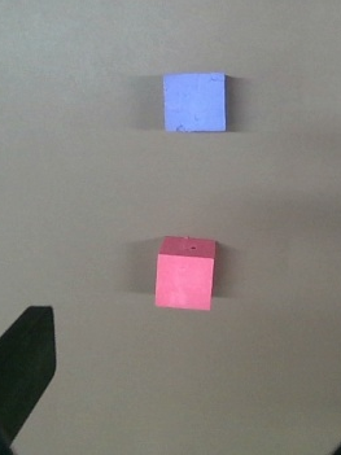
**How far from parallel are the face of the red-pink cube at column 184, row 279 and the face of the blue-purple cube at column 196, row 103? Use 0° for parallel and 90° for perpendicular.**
2°

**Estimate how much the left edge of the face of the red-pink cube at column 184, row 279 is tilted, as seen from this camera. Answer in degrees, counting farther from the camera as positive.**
6

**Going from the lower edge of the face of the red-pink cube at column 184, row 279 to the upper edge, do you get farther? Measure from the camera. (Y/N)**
N

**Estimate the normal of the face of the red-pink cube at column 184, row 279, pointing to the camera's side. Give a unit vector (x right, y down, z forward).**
(-0.12, 0.28, -0.95)

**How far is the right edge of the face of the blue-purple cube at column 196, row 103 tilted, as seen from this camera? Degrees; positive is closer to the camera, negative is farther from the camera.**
2

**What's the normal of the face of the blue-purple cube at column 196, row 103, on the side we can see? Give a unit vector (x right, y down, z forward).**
(-0.09, 0.30, -0.95)

